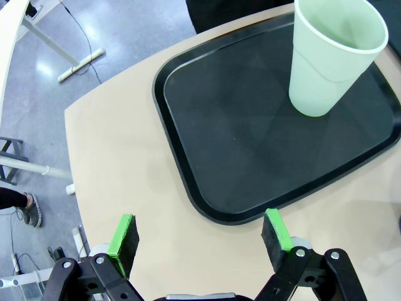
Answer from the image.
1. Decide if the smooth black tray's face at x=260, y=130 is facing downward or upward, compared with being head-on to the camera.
Up
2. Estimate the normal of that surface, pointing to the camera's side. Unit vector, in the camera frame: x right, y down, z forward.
[-0.21, -0.23, -0.95]
